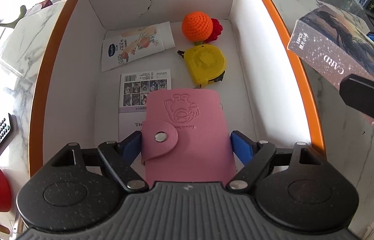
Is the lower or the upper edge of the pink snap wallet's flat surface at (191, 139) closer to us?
the lower edge
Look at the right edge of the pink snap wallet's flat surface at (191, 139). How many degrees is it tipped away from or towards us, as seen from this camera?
away from us by 2°
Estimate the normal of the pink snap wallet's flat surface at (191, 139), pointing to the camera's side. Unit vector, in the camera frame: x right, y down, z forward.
[0.02, -0.47, -0.88]
